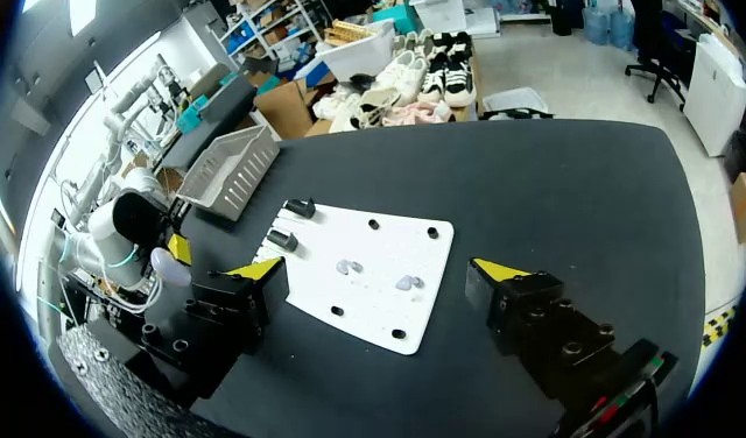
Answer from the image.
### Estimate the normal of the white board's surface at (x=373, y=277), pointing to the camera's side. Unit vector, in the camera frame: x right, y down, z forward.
x=-0.40, y=-0.49, z=-0.78

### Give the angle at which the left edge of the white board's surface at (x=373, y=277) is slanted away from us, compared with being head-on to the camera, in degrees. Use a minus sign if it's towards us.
25

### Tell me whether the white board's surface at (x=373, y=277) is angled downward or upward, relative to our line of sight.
Up.

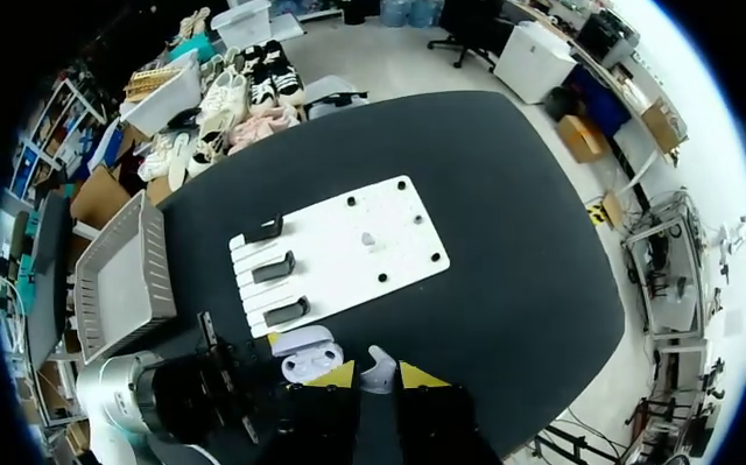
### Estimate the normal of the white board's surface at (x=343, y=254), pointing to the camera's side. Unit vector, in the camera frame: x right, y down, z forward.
x=0.03, y=-0.34, z=-0.94

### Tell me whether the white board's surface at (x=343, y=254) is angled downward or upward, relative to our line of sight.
Up.

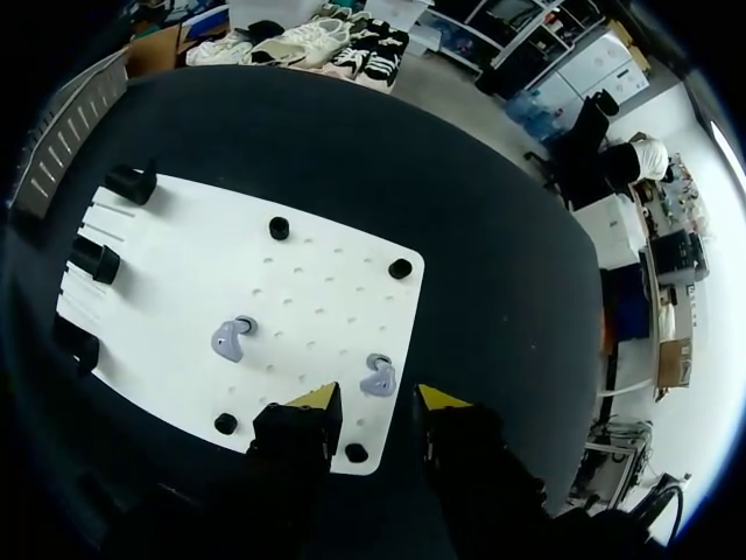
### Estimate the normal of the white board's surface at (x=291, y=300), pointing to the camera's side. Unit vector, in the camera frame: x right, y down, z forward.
x=0.30, y=-0.22, z=-0.93

